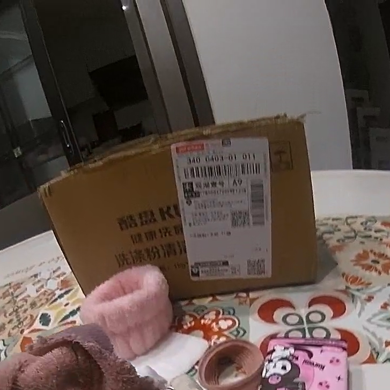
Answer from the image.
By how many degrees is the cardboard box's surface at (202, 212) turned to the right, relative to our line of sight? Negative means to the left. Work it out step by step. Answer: Normal (right, down, forward): (-0.10, 0.28, -0.96)
Result: -5
